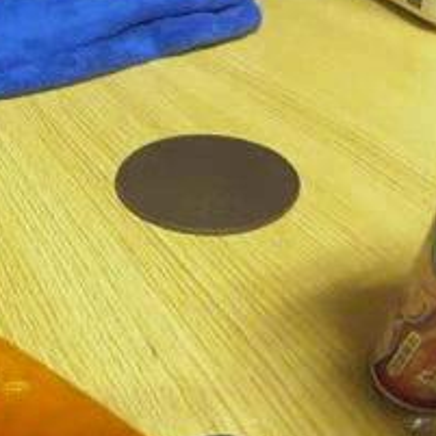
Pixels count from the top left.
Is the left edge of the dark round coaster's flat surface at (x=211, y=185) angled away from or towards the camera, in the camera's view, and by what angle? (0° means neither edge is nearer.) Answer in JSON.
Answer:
{"direction": "towards", "degrees": 4}
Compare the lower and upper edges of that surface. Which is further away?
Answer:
Upper
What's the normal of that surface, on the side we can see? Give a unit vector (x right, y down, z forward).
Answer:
x=0.06, y=-0.78, z=-0.62
